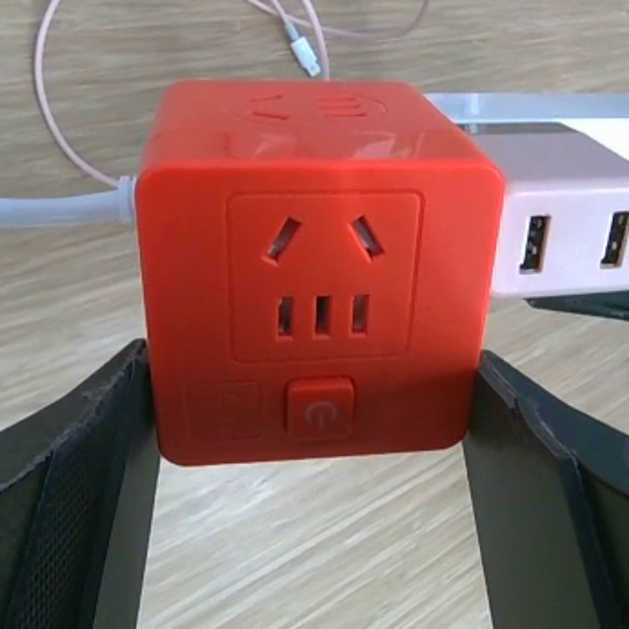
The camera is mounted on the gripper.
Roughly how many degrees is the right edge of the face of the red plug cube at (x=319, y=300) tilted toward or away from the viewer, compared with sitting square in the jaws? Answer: away by 7°
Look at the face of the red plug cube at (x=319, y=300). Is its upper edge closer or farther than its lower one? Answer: closer
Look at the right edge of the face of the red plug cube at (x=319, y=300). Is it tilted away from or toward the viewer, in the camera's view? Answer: away
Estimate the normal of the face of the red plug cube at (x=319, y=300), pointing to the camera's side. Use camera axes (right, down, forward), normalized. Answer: (0.12, 0.49, -0.86)
